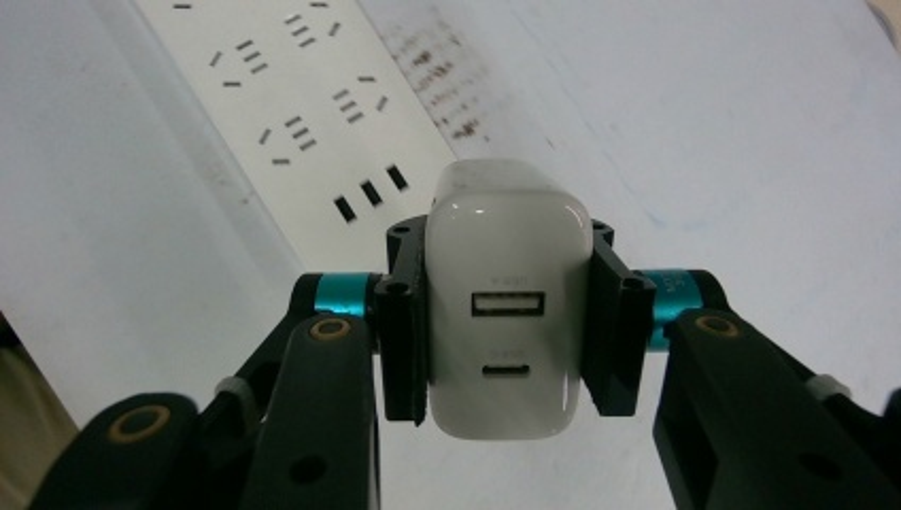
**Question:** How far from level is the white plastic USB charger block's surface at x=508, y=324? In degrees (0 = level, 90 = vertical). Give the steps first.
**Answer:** Normal (right, down, forward): x=0.01, y=0.27, z=-0.96
Up: x=0.13, y=-0.07, z=-0.99
Result: 20 degrees

